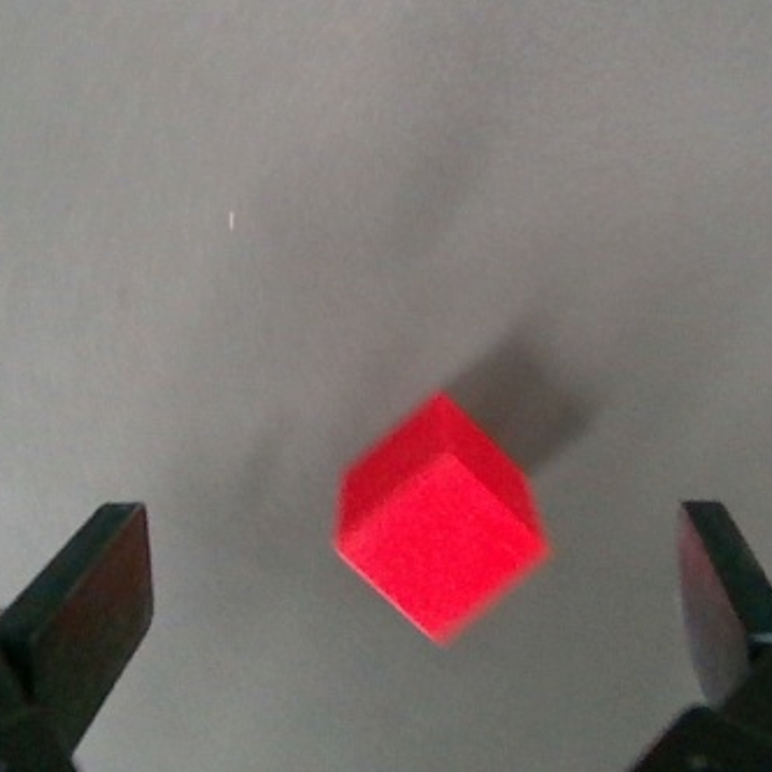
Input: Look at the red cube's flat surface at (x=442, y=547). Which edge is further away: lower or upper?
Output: The lower edge
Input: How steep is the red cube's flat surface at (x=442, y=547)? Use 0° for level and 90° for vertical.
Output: 3 degrees
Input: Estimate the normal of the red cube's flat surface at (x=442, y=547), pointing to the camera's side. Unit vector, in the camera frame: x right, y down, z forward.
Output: (-0.04, 0.33, -0.94)
